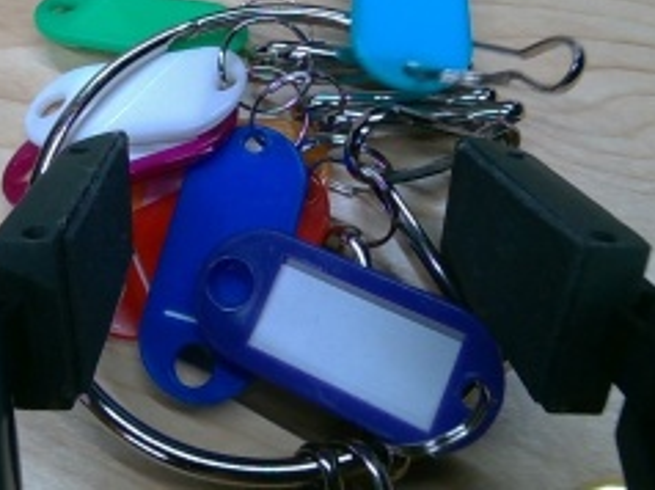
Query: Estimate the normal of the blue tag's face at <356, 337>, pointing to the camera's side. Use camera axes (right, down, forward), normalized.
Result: [0.04, -0.24, -0.97]
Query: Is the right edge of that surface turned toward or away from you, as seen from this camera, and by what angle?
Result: 5° away
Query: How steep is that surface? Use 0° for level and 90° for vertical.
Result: 4°
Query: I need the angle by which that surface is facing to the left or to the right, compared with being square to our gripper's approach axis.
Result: 7° left
